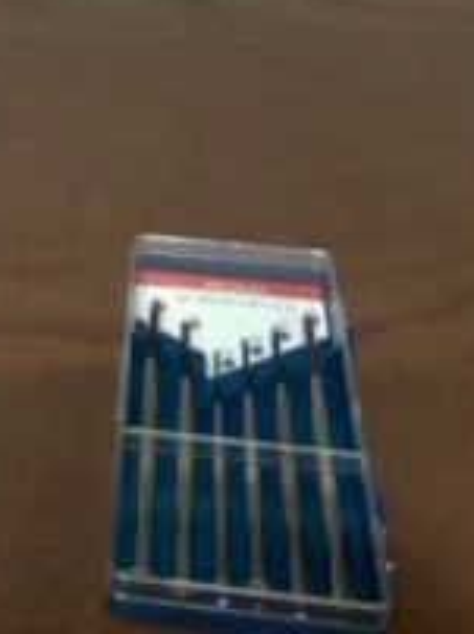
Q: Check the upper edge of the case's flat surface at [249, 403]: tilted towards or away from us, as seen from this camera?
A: Away.
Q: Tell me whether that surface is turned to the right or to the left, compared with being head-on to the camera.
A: Right.
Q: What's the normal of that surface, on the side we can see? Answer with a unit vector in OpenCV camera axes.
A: (0.11, -0.80, -0.59)
